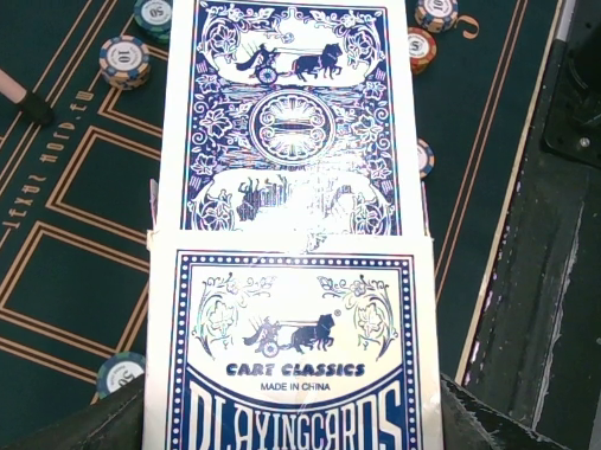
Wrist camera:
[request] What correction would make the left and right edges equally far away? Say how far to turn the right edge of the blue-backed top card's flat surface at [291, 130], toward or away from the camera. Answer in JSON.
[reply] {"turn": "toward", "degrees": 2}
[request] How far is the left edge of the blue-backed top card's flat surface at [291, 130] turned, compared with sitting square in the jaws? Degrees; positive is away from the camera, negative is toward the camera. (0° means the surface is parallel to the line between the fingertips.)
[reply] -4
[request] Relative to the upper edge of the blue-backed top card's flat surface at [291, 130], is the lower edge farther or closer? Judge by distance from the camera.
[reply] closer
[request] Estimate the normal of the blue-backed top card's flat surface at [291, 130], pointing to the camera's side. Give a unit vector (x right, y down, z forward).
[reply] [0.04, -0.40, -0.92]
